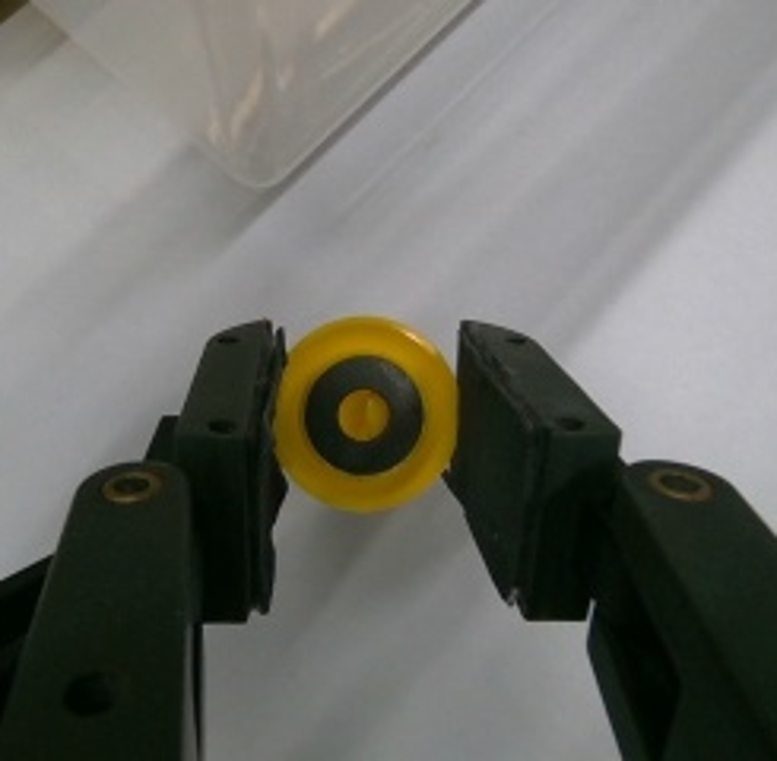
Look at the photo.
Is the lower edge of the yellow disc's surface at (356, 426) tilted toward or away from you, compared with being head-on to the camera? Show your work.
Normal (right, down, forward): (-0.17, 0.22, -0.96)
Result: away from me

